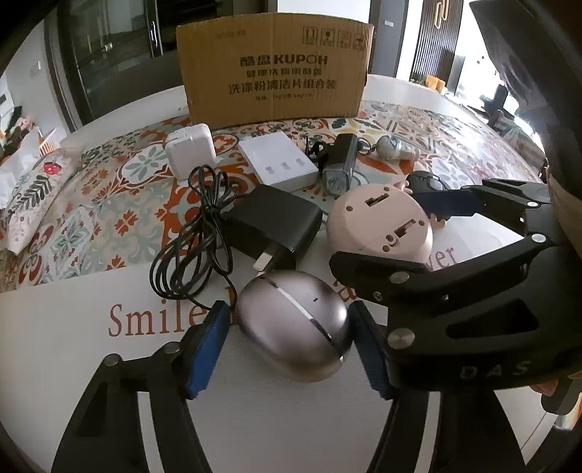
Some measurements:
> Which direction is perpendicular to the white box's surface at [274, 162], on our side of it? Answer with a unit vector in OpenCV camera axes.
[0.03, -0.56, -0.83]
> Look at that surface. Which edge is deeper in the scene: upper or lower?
upper
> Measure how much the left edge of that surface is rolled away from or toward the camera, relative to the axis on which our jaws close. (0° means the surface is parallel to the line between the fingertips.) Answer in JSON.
{"direction": "toward", "degrees": 1}
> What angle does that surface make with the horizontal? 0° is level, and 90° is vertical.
3 degrees
